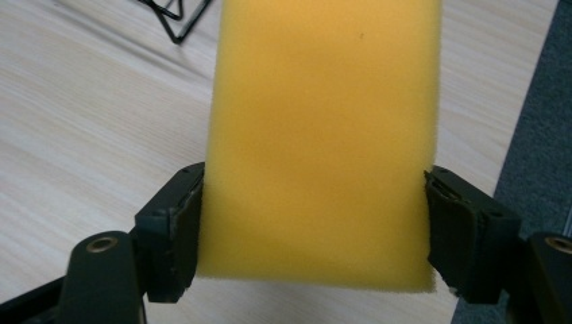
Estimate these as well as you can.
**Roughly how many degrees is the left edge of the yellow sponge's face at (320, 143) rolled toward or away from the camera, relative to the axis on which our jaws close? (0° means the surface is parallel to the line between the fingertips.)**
0°

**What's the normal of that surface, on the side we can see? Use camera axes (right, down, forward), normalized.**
x=0.01, y=-0.06, z=-1.00

